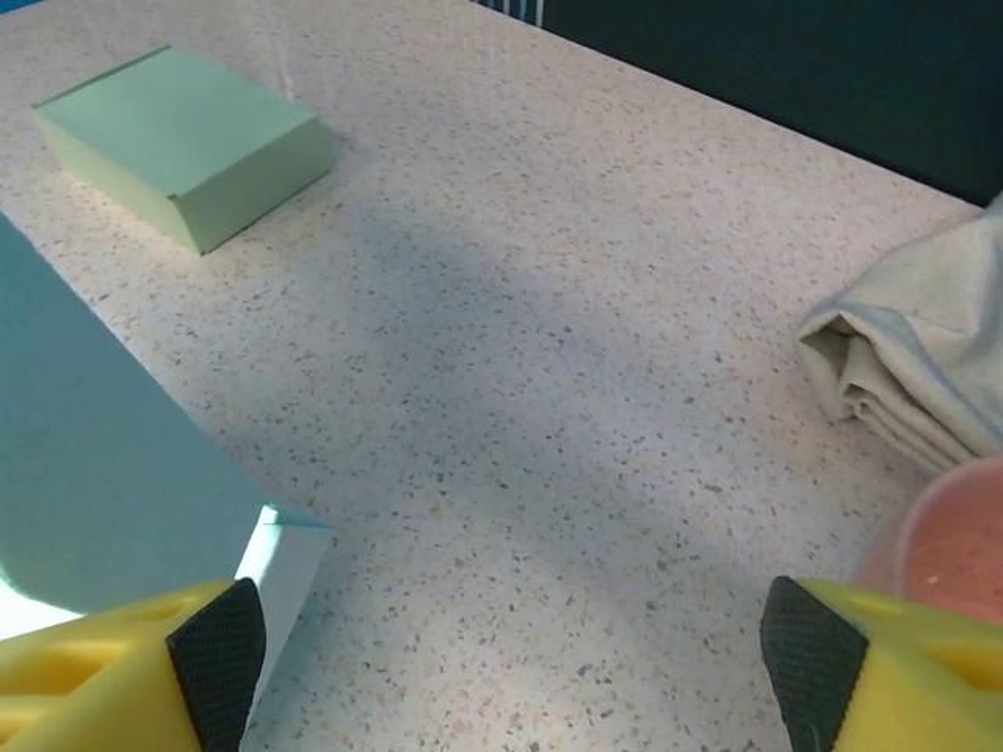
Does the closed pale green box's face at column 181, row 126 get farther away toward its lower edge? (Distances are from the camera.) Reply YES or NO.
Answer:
NO
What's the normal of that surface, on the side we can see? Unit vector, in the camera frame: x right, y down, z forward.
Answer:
(0.00, -0.58, -0.81)
